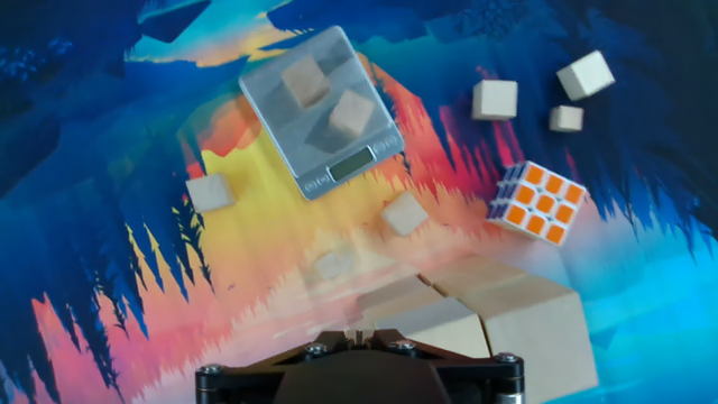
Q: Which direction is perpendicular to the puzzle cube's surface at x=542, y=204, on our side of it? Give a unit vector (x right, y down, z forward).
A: [0.07, 0.02, -1.00]
